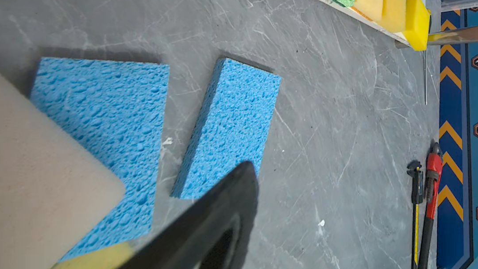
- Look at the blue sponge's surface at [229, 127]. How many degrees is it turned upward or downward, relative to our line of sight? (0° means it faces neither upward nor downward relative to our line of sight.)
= downward by 5°
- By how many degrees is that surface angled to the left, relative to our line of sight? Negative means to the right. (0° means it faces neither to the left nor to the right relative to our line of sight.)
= -35
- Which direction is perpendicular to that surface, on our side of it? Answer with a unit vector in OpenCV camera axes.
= (0.59, 0.08, -0.80)
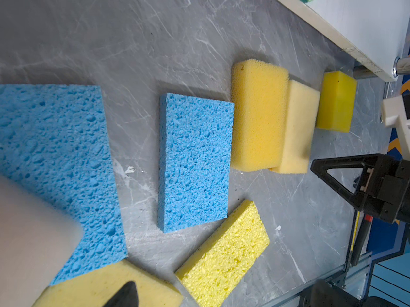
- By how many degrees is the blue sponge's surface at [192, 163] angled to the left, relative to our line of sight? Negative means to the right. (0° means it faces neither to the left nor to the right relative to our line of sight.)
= -31
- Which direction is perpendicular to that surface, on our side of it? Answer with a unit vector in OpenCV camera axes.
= (0.55, 0.13, -0.82)
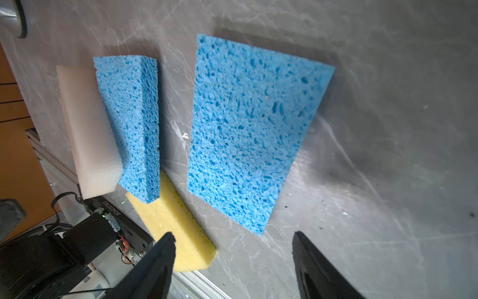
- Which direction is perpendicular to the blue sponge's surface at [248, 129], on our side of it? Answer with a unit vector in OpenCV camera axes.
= (-0.43, 0.39, -0.82)
